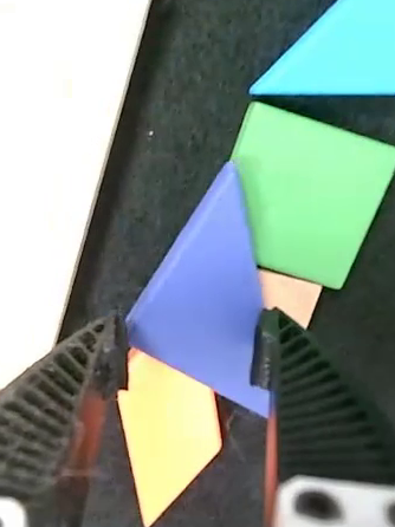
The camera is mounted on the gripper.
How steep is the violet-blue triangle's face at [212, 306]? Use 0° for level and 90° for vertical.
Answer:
3°.
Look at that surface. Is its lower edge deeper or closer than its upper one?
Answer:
Deeper.
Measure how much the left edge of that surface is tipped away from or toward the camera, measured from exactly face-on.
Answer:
8° toward.
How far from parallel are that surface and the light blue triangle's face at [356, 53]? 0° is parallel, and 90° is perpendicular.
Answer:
4°.
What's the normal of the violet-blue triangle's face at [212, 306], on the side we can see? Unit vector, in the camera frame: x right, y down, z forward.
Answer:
(0.10, 0.34, -0.93)
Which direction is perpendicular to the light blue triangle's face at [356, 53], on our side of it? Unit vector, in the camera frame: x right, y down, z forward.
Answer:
(0.04, 0.33, -0.94)
